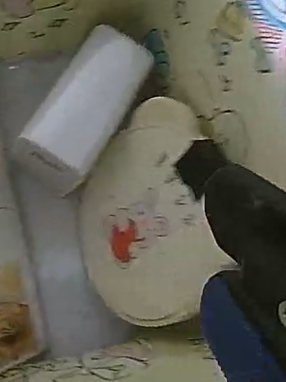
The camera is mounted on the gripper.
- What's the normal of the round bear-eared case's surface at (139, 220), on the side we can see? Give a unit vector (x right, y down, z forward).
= (-0.67, 0.01, -0.74)
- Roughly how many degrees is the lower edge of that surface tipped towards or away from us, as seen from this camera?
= Away by 3 deg.
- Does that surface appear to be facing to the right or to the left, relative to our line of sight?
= Left.
